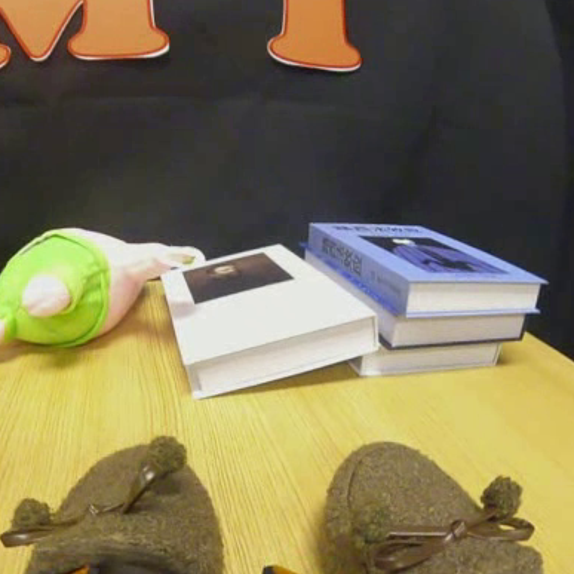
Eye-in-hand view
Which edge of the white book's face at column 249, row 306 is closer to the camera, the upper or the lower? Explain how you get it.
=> Normal (right, down, forward): (-0.17, -0.91, -0.38)
Result: The lower edge.
